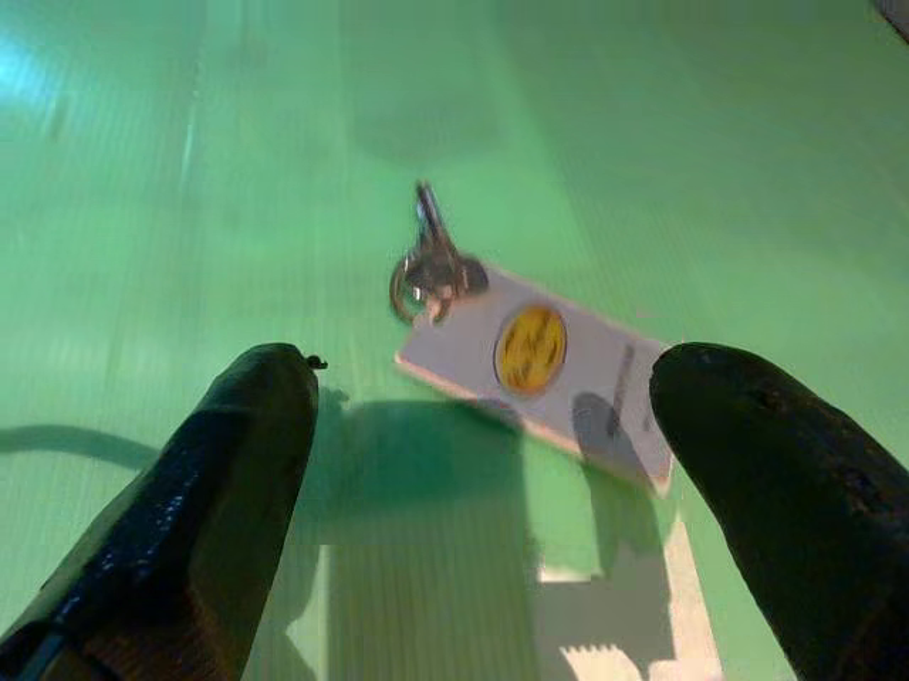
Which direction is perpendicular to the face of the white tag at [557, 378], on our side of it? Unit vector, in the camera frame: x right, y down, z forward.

x=0.18, y=-0.51, z=-0.84

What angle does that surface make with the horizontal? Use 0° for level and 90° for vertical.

1°

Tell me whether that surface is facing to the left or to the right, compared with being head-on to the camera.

right

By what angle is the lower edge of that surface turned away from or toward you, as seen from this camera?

29° toward

